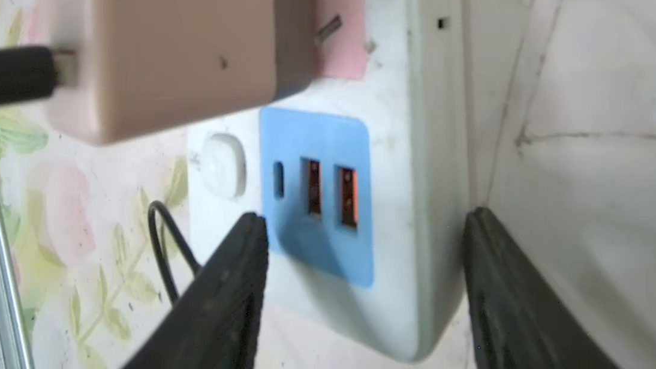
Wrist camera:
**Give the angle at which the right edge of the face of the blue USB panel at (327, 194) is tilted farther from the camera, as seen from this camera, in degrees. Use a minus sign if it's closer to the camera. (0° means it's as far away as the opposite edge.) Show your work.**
Normal (right, down, forward): (-0.61, 0.30, -0.73)
Result: -40

